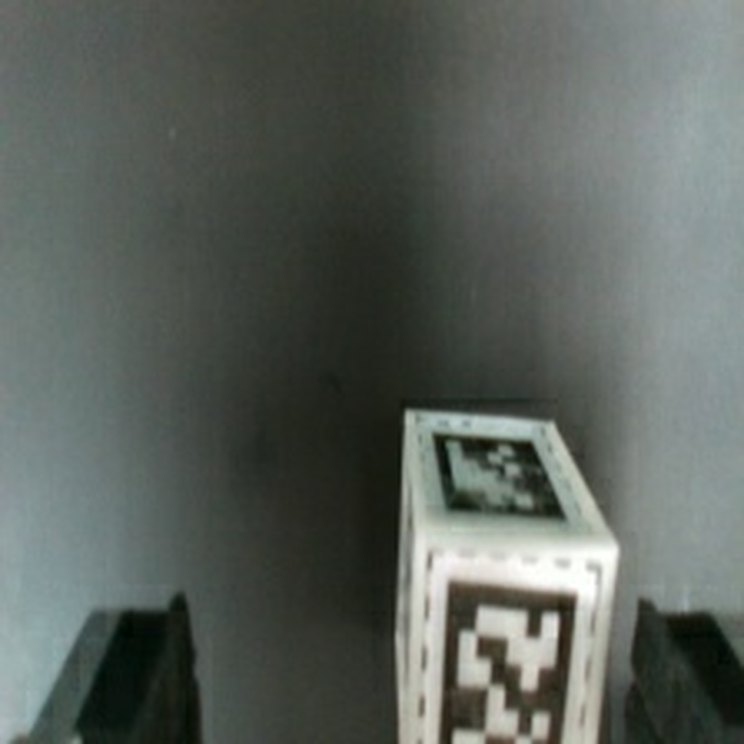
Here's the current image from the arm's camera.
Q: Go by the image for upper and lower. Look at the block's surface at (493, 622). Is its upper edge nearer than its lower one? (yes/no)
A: yes
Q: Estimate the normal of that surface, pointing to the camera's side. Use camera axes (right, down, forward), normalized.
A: (-0.01, 0.28, -0.96)
